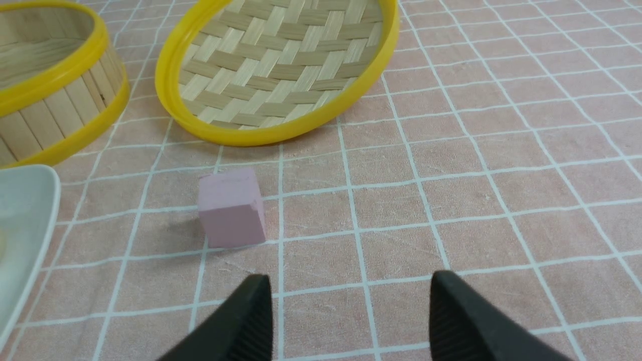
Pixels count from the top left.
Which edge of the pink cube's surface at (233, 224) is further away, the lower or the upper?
Lower.

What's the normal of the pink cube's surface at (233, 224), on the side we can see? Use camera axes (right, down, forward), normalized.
x=0.10, y=0.64, z=-0.76

